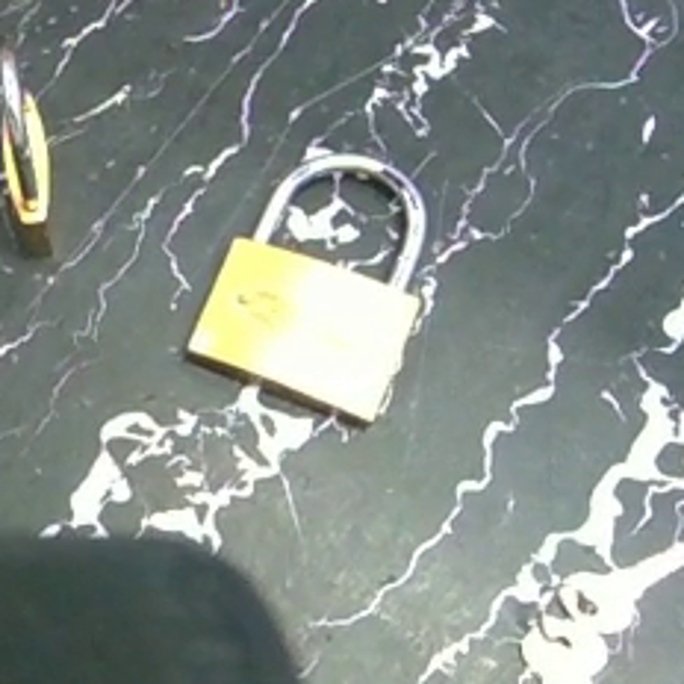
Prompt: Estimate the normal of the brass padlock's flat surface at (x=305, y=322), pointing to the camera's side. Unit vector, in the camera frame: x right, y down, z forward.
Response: x=0.12, y=-0.23, z=-0.97

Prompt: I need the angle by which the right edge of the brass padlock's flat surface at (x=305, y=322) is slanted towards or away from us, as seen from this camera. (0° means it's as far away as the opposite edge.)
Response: away by 6°

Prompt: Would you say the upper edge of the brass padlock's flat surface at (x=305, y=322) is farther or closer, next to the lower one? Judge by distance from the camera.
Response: farther

